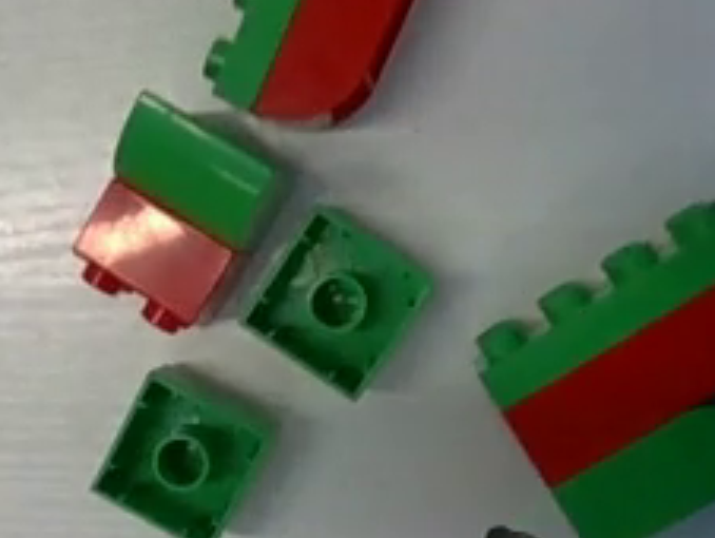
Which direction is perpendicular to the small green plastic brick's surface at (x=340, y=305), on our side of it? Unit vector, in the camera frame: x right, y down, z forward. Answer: [-0.13, 0.15, -0.98]
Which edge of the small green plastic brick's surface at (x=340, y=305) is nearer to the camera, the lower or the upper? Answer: the upper edge
